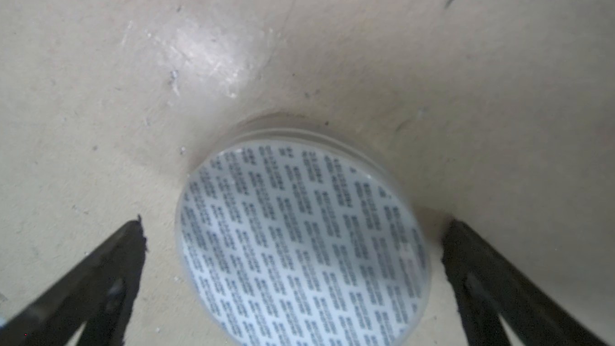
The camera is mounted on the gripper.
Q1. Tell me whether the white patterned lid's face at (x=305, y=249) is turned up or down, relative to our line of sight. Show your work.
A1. Normal (right, down, forward): (-0.14, 0.57, -0.81)
Result: Down.

